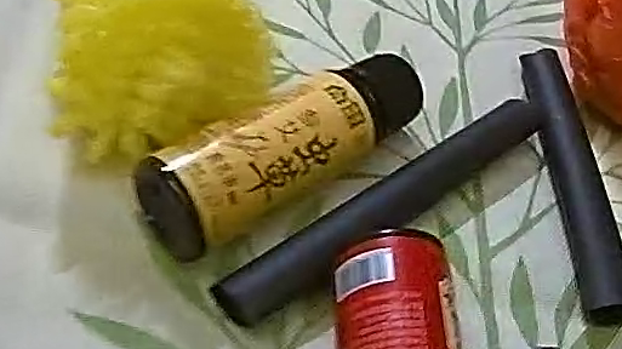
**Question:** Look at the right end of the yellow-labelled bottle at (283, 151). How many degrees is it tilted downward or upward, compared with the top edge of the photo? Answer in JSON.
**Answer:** {"direction": "up", "degrees": 30}

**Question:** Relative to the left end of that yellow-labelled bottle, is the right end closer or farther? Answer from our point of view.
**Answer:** farther

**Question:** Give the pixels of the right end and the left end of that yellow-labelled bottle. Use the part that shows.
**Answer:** (417, 73) and (150, 230)

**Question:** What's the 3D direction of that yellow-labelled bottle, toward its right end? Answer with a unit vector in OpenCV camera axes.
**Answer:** x=0.71, y=-0.45, z=0.54

